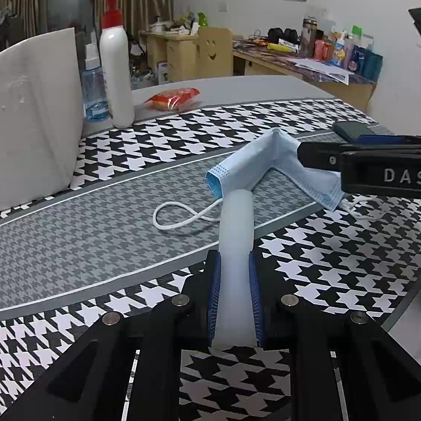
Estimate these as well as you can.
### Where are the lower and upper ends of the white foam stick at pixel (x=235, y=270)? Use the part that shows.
(x=232, y=349) and (x=238, y=189)

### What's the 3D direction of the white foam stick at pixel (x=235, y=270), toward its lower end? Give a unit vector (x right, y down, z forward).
x=-0.11, y=0.70, z=-0.71

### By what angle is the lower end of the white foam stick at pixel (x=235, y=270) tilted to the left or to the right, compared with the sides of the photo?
left by 2 degrees

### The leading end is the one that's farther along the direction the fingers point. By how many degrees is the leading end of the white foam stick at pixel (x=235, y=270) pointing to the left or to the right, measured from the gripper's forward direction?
right by 3 degrees

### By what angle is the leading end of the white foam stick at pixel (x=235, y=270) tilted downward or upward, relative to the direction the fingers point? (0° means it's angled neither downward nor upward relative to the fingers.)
up by 25 degrees

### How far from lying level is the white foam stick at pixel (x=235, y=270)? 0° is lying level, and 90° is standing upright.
5 degrees

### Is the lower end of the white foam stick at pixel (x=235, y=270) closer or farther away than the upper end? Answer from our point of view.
closer

